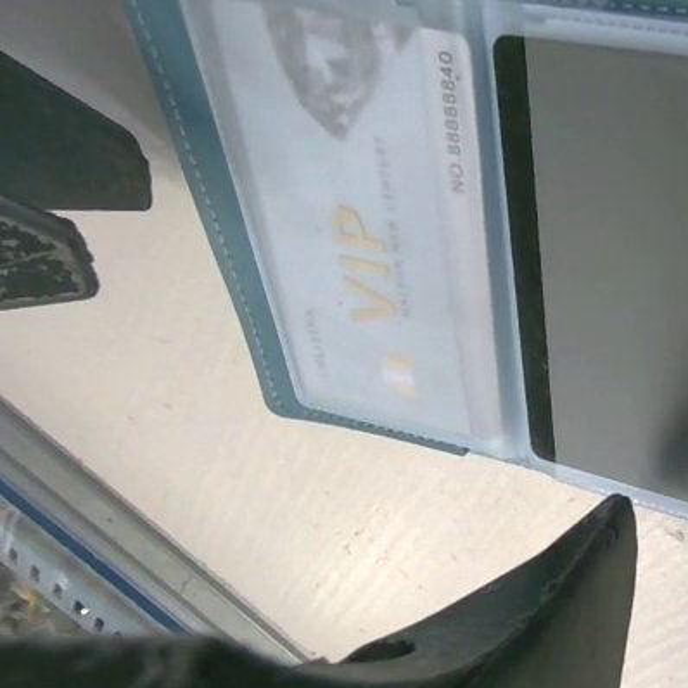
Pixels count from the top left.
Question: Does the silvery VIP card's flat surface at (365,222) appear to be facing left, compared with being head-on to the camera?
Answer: yes

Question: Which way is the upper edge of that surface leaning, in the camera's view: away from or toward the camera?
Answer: toward

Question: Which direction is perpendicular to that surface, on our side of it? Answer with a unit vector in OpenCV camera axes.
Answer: (-0.67, 0.42, -0.61)

